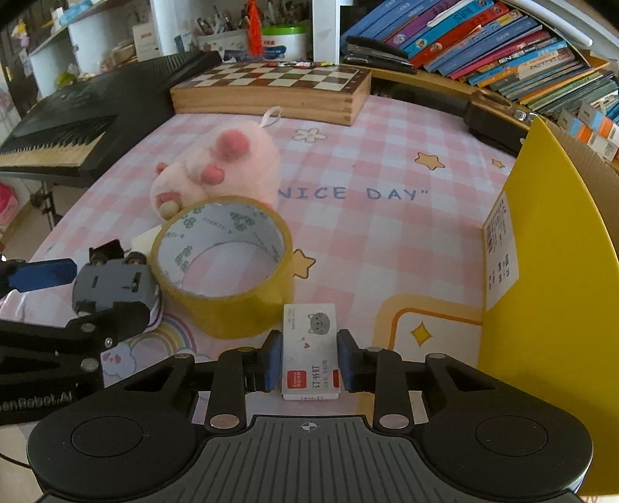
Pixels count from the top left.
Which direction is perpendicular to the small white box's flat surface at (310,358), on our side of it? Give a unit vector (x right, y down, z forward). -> (0.03, -0.66, -0.75)
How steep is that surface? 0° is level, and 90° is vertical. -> 3°.
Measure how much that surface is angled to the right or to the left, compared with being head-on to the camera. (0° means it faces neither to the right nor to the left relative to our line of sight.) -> Right by 2°.
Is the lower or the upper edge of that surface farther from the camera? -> Upper.
